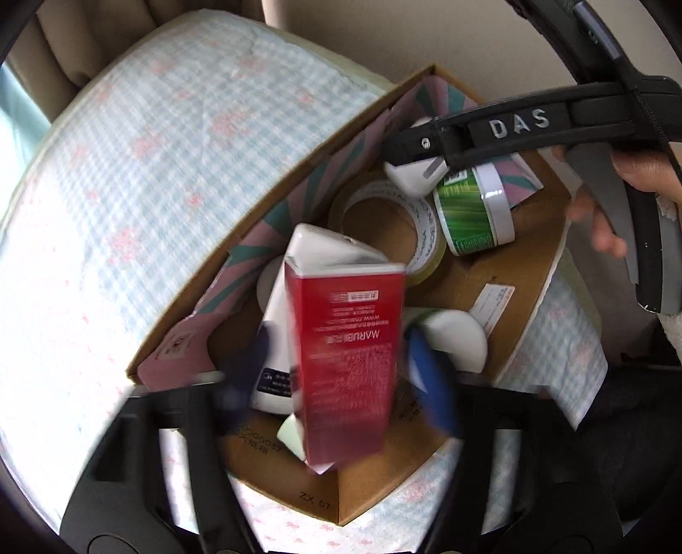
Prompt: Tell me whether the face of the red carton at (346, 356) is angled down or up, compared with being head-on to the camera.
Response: down

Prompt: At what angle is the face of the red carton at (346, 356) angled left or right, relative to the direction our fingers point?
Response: 6 degrees right

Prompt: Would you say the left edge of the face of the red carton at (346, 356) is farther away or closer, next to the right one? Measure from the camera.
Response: closer

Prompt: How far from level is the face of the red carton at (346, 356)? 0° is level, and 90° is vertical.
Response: 16 degrees

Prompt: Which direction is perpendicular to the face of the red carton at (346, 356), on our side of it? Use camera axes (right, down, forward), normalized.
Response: x=0.12, y=0.19, z=-0.97

